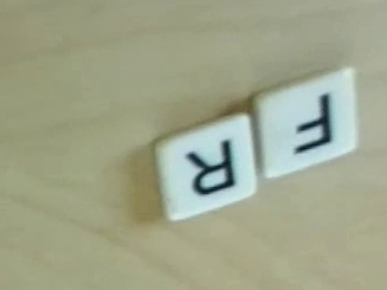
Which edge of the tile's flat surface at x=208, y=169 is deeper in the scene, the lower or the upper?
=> The lower edge.
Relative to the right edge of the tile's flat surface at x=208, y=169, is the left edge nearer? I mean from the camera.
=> Yes.
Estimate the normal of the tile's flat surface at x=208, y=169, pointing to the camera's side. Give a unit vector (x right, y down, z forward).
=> x=0.45, y=0.22, z=-0.86
